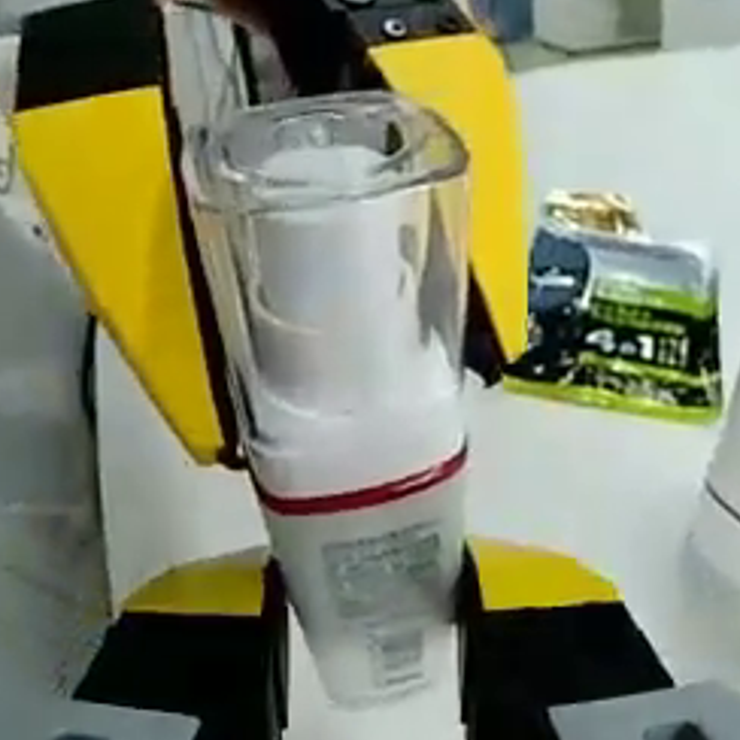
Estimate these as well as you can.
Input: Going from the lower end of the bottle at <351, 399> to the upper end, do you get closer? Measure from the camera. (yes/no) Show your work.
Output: Ends: upper <327, 95>; lower <379, 700>
Axis, lower to upper (right, down, forward): [-0.05, -0.83, -0.55]
Result: Yes.
